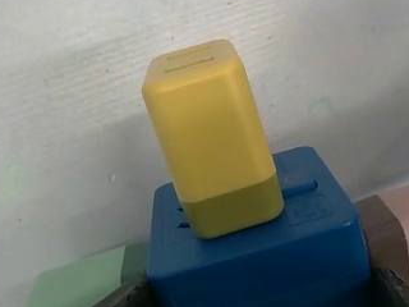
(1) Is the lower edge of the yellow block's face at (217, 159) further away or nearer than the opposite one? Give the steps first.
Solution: Normal (right, down, forward): x=0.05, y=0.27, z=-0.96
Result: Further away
